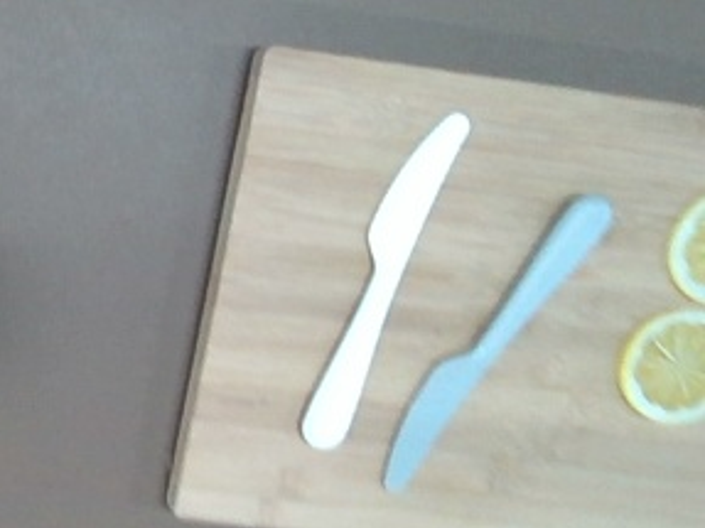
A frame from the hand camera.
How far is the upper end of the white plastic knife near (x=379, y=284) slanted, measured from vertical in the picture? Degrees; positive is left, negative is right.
-20
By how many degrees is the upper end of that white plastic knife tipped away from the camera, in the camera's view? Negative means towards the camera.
-1
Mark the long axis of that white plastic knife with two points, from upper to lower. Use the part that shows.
(x=442, y=109) and (x=319, y=449)
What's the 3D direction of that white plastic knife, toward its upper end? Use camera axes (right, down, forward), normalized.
[0.30, -0.95, -0.01]
